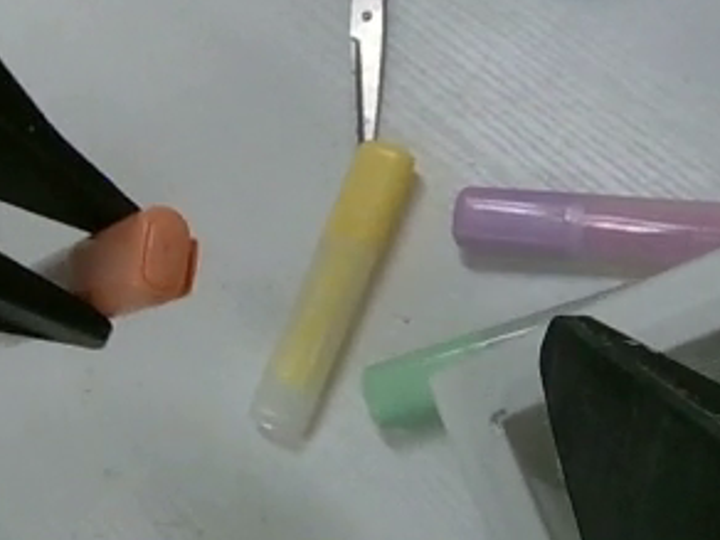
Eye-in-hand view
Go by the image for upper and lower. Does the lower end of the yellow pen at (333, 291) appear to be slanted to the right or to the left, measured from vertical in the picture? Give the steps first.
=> Ends: lower (270, 439); upper (395, 144)
Result: To the left
